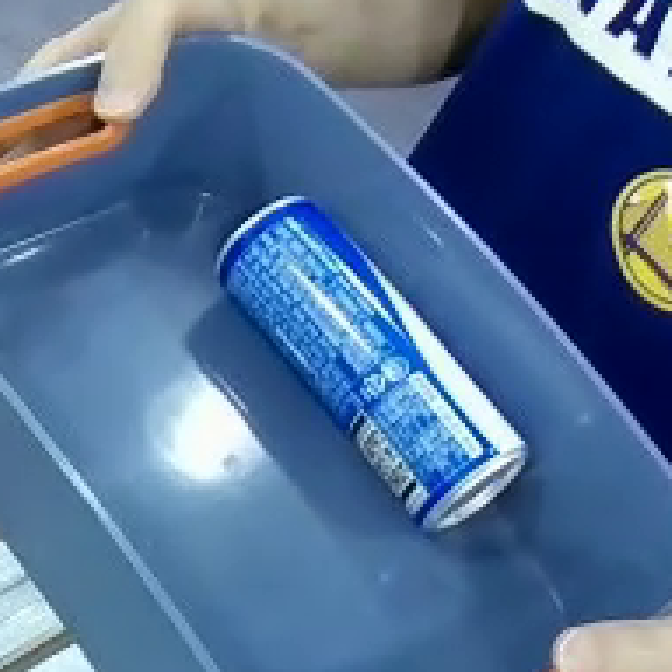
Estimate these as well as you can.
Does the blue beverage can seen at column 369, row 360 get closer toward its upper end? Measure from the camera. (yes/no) no
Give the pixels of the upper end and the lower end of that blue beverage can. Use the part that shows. column 245, row 222 and column 487, row 504
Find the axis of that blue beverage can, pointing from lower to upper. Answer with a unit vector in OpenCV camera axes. x=-0.62, y=-0.71, z=0.33
